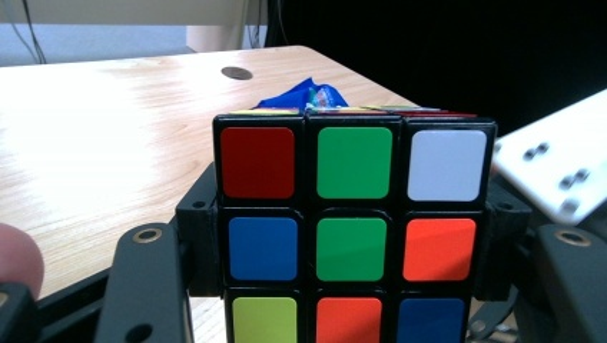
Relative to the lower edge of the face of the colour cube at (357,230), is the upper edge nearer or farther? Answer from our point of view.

Nearer.

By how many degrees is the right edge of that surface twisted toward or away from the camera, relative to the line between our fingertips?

3 deg toward the camera.

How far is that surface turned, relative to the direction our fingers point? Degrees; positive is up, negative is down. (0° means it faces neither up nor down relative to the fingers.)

8

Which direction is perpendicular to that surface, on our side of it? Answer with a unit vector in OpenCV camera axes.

x=-0.05, y=0.17, z=-0.98

